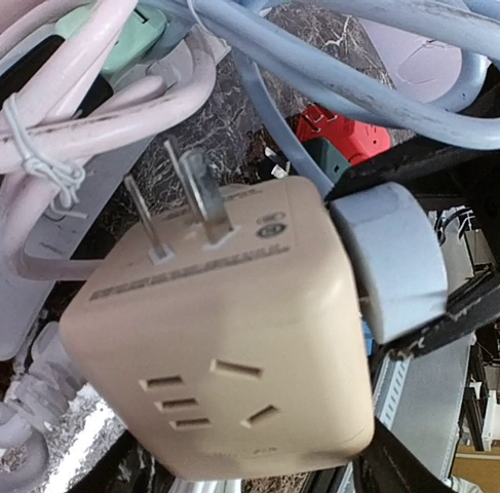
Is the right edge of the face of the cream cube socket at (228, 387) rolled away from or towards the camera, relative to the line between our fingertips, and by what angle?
towards by 1°
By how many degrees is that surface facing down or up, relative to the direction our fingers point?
down by 3°
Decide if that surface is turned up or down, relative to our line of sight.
down
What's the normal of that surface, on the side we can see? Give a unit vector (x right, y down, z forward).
[-0.04, 0.45, -0.89]
